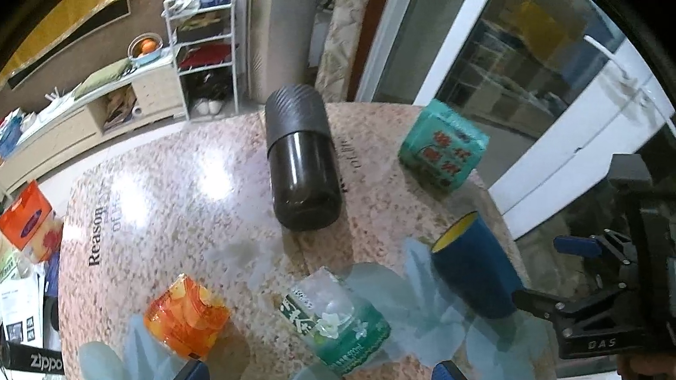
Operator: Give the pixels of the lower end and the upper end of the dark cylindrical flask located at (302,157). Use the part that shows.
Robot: (313,230) and (291,85)
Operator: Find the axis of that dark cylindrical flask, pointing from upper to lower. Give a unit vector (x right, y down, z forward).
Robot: x=0.17, y=0.87, z=-0.46
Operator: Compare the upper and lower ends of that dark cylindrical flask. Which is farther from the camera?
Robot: Upper.
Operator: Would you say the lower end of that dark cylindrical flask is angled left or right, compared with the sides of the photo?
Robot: Right.
